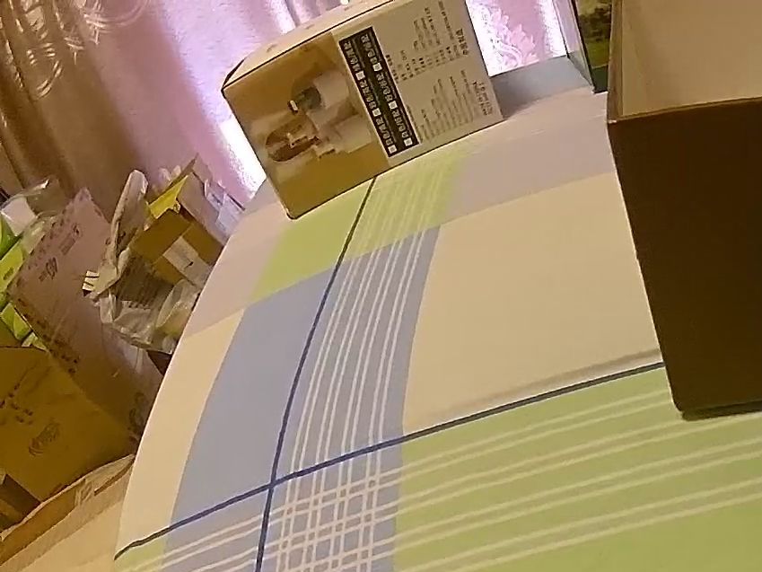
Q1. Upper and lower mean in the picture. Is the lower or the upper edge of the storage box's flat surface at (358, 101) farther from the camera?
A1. lower

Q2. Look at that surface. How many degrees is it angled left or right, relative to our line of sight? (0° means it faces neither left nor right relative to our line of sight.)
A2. right by 1 degree

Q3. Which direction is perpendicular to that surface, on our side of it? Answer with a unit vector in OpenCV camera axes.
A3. x=0.09, y=0.50, z=-0.86

